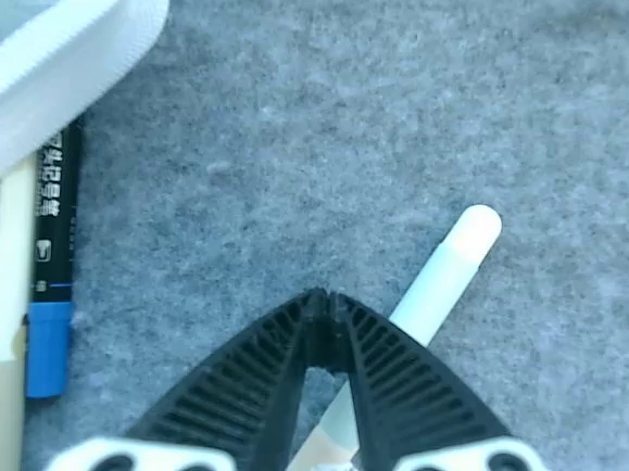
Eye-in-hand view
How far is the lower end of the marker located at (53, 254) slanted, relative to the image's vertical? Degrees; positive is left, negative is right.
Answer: 3
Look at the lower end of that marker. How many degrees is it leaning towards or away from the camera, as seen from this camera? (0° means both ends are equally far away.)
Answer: 1° towards the camera.
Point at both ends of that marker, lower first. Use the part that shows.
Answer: (46, 397) and (62, 118)
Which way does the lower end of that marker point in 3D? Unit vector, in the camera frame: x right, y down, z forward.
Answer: x=0.00, y=1.00, z=-0.06
